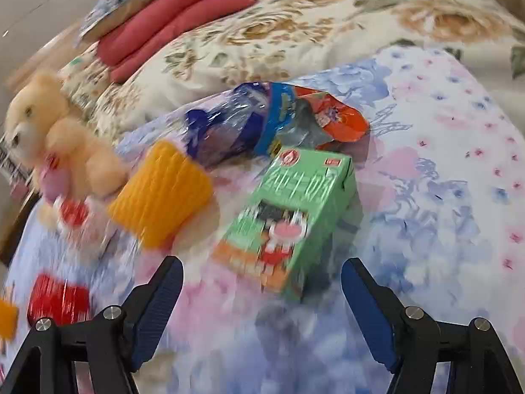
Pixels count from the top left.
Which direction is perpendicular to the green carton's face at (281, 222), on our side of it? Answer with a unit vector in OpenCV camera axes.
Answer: x=-0.37, y=-0.57, z=-0.73
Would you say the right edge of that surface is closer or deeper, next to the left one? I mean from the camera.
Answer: Closer
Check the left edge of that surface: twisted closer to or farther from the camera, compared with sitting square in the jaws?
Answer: Farther
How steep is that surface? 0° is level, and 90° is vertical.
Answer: 2 degrees
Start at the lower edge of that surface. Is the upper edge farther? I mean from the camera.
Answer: Yes
